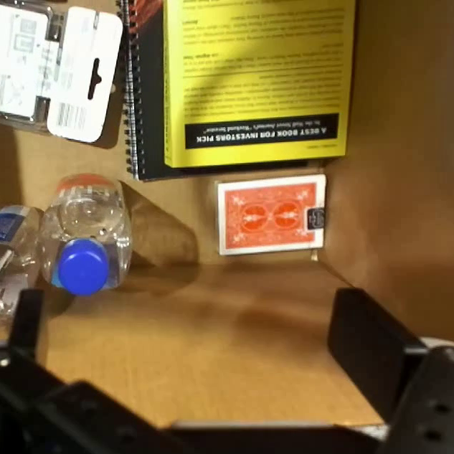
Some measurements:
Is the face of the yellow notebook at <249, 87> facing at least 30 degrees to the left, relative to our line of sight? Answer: no
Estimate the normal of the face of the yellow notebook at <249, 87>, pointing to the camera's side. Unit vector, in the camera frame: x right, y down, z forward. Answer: [0.20, 0.24, -0.95]
